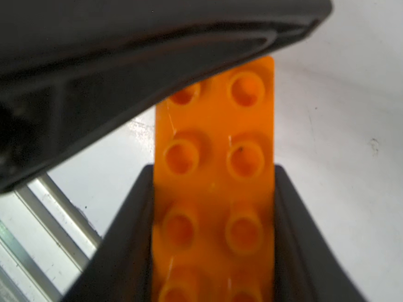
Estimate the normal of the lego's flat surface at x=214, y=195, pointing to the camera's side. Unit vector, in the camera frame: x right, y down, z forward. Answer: [-0.03, 0.22, -0.98]
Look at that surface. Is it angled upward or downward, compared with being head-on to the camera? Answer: down
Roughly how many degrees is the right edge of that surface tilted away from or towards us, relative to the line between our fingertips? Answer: 0 deg
